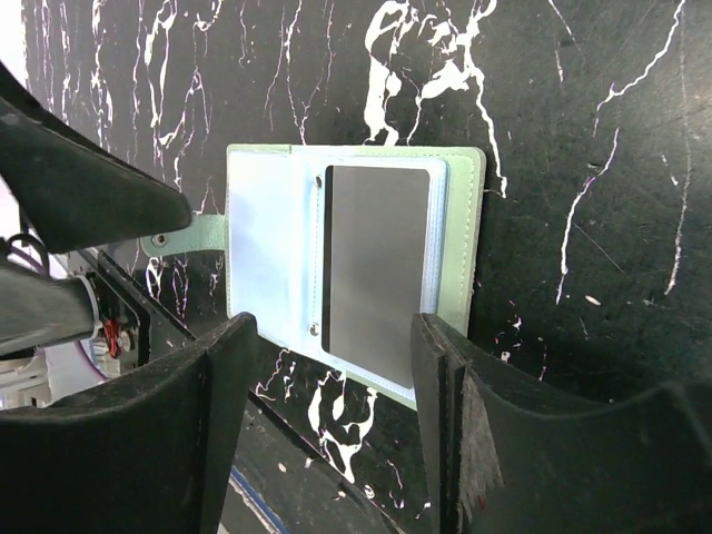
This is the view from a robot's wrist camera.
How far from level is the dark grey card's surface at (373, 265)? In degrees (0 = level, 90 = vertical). 0°
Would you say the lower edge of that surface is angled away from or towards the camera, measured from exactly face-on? away
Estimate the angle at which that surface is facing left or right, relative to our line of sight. left by 40°
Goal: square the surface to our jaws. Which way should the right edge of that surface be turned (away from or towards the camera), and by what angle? turn it away from the camera by 44°
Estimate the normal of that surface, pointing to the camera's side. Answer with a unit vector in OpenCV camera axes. x=-0.67, y=0.12, z=-0.73
